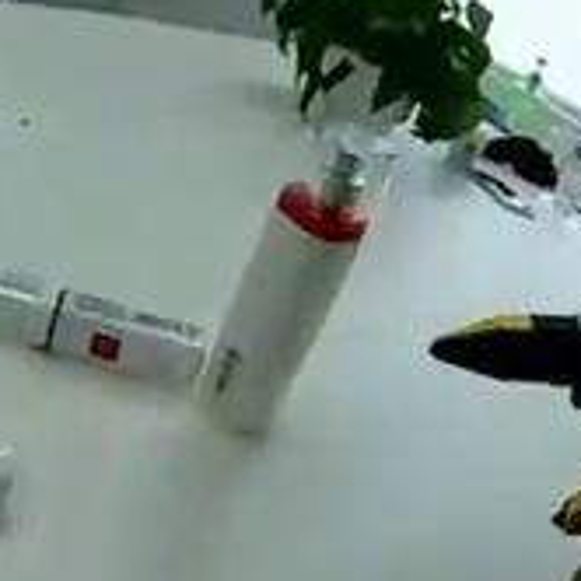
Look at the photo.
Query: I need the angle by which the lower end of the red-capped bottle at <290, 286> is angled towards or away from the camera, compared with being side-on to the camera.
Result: away from the camera by 21 degrees
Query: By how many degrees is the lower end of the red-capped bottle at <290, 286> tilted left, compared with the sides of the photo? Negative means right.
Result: 24
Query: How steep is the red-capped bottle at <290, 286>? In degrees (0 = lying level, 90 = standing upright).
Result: 86 degrees
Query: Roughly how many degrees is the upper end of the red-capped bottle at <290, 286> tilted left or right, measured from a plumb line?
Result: 0 degrees
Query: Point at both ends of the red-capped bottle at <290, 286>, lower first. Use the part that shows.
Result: <224, 428> and <352, 143>
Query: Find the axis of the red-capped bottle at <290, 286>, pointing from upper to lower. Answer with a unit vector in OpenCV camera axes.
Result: x=-0.39, y=0.85, z=0.35
